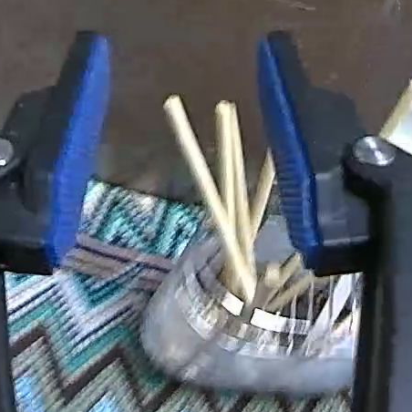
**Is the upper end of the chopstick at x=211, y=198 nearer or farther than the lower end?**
nearer

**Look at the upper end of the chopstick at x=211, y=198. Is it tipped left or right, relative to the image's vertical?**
left

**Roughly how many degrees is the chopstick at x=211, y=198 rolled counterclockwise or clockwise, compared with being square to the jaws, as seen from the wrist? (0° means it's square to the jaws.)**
counterclockwise by 19°

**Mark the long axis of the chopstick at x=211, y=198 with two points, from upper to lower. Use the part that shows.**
x=170, y=95 and x=255, y=299

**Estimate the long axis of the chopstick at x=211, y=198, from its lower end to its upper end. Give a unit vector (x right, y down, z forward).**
(-0.30, -0.75, -0.59)

